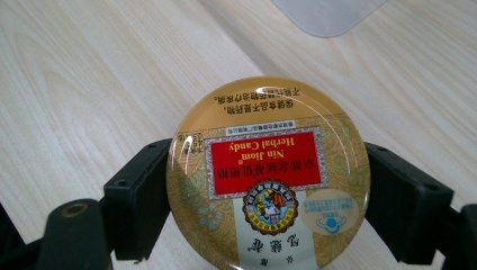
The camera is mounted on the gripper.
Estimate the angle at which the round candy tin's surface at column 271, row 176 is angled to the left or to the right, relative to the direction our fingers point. left by 3 degrees
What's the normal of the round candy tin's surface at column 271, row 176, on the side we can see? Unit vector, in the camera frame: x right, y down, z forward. [-0.04, -0.12, -0.99]
